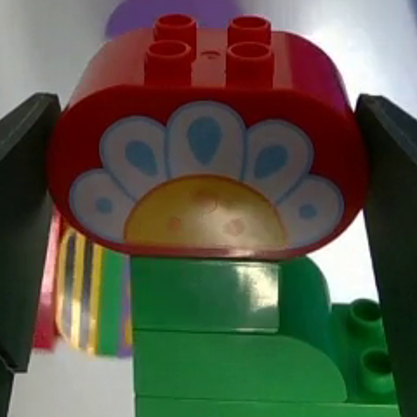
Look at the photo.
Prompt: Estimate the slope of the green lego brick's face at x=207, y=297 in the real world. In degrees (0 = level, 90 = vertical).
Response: 11 degrees

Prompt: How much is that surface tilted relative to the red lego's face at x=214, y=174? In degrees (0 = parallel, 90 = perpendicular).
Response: 7 degrees

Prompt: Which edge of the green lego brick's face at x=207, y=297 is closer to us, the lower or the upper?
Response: Upper

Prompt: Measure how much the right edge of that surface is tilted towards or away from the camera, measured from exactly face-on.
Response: Towards by 4 degrees

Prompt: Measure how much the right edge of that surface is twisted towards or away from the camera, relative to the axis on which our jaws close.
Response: Towards by 3 degrees

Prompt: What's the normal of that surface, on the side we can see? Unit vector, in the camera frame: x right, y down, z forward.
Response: (-0.05, 0.48, -0.88)

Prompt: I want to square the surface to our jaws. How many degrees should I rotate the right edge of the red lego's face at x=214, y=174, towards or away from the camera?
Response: Turn it away from the camera by 3 degrees

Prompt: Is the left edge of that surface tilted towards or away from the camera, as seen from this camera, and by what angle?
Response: Away by 3 degrees

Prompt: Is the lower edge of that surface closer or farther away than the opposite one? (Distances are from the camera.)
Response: Farther away

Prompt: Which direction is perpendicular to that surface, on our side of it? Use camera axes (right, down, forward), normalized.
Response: (-0.05, 0.57, -0.82)

